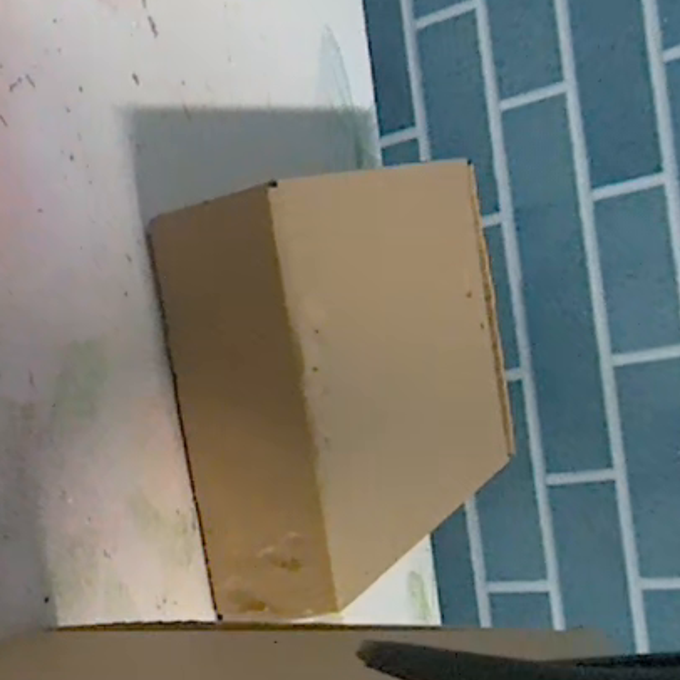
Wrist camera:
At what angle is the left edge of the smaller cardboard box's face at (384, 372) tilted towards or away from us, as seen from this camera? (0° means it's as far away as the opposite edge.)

towards by 72 degrees

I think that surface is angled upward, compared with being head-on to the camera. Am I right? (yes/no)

yes

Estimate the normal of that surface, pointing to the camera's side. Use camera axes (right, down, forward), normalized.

(0.93, -0.15, -0.33)

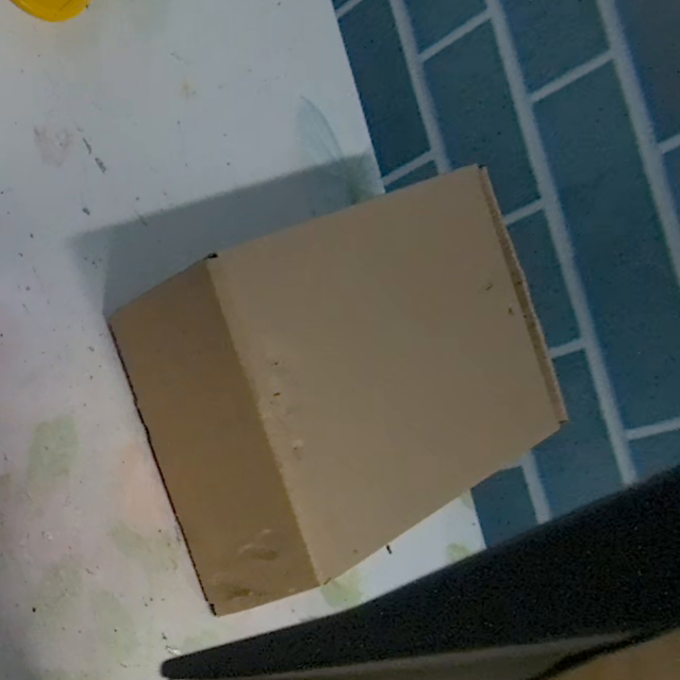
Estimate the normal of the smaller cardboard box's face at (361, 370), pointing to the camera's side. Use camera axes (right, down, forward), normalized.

(0.86, -0.32, -0.40)

